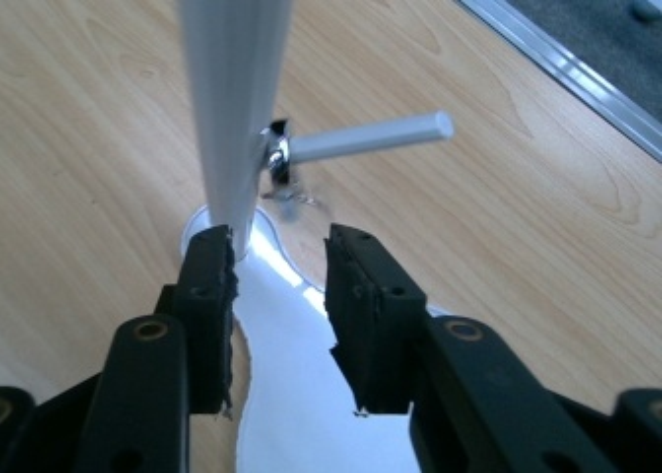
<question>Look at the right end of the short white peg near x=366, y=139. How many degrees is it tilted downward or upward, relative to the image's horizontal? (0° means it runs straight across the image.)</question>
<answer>10 degrees up.</answer>
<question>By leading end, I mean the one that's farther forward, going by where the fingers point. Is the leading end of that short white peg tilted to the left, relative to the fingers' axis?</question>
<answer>Yes.</answer>
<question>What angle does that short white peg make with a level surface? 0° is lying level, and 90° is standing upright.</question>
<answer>30 degrees.</answer>
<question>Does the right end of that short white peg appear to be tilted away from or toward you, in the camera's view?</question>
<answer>Toward.</answer>
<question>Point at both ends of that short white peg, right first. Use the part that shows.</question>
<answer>x=453, y=124 and x=287, y=152</answer>
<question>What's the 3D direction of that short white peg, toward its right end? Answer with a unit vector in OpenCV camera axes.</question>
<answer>(0.95, -0.06, -0.31)</answer>
